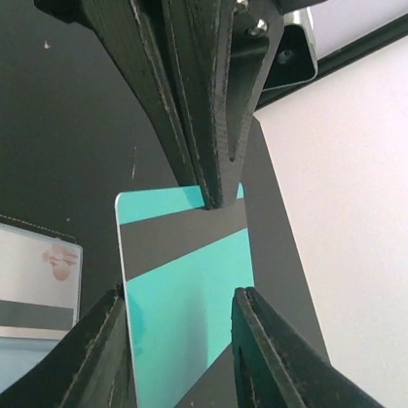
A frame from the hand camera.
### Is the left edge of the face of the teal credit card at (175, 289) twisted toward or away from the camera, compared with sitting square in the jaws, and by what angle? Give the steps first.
Normal (right, down, forward): [0.89, -0.13, -0.44]
Line between the fingertips: [1.00, -0.01, 0.06]
Result: toward the camera by 60 degrees

